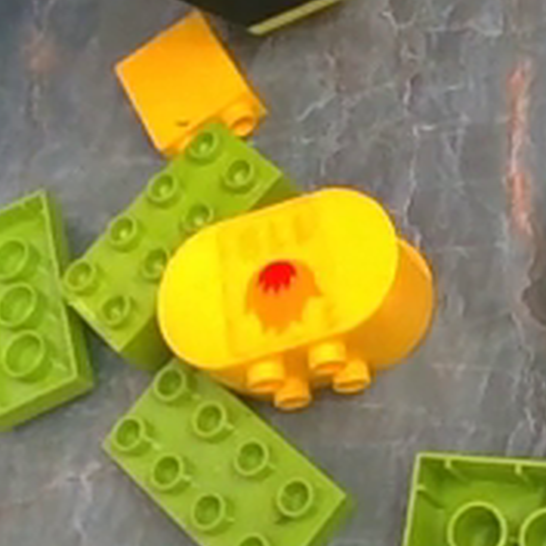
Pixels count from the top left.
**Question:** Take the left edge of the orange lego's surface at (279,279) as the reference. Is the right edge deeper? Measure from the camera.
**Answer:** No

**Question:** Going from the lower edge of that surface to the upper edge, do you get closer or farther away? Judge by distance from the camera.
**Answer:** Farther away

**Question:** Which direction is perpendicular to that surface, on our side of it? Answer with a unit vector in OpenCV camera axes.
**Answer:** x=-0.39, y=-0.34, z=-0.85

